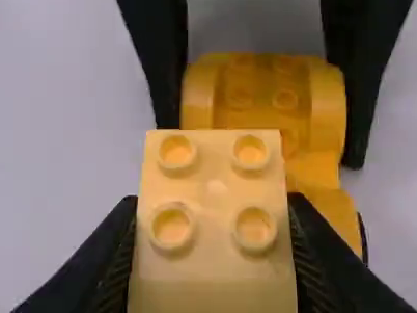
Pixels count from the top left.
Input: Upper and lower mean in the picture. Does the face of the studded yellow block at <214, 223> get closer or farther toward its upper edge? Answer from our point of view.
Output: Farther
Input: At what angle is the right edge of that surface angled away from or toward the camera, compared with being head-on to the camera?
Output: 1° toward the camera
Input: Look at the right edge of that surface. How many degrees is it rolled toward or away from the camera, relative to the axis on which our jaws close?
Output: 0°
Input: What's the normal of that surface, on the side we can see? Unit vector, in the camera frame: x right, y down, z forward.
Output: [-0.03, -0.40, -0.91]
